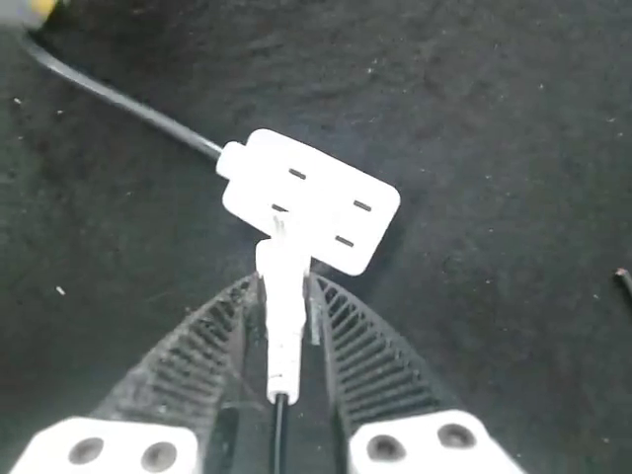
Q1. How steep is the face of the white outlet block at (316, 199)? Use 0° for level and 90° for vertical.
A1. 4 degrees

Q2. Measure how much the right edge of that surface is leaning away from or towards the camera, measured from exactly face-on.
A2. 3 degrees towards

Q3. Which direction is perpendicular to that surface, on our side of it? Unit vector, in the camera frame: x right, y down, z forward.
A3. (-0.05, 0.02, -1.00)

